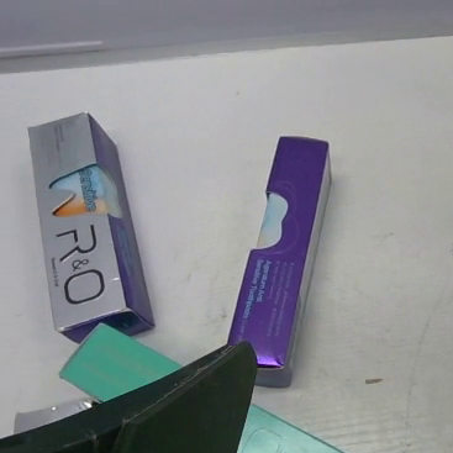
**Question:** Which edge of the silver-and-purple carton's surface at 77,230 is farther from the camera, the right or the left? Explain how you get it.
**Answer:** Normal (right, down, forward): x=-0.25, y=-0.53, z=-0.81
Result: the left edge

